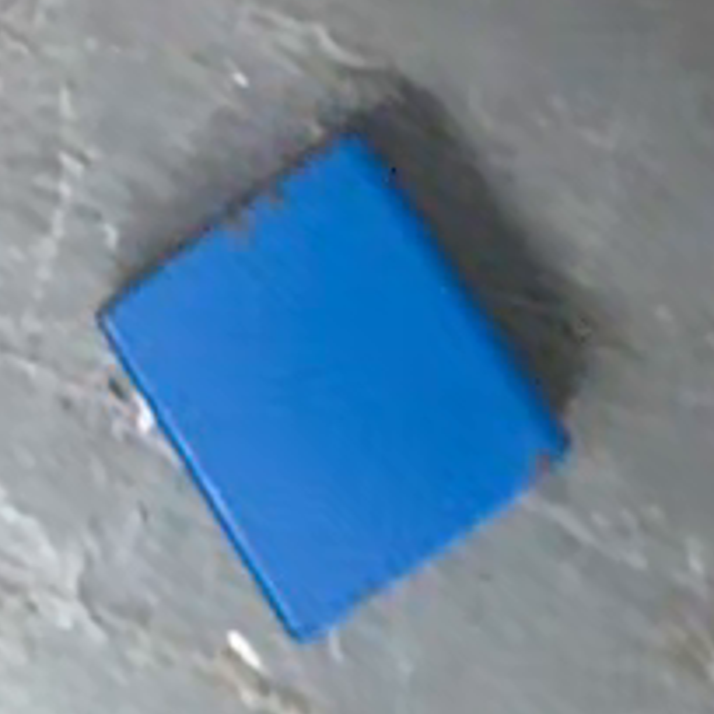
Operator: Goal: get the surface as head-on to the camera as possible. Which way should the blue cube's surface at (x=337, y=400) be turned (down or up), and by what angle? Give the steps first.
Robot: Normal (right, down, forward): x=-0.03, y=0.14, z=-0.99
Result: turn it 9° up
